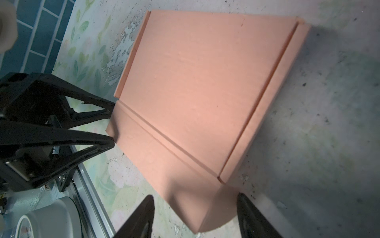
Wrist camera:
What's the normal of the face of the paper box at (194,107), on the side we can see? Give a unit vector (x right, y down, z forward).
[-0.51, -0.19, -0.84]
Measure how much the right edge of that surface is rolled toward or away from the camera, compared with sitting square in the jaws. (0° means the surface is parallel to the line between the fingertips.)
30° toward
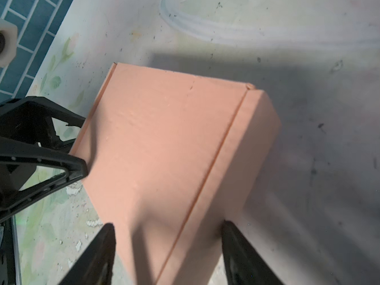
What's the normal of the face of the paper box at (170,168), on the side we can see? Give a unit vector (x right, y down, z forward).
[-0.56, -0.28, -0.78]
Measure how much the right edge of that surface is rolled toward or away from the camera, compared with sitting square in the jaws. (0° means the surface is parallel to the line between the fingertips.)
41° toward
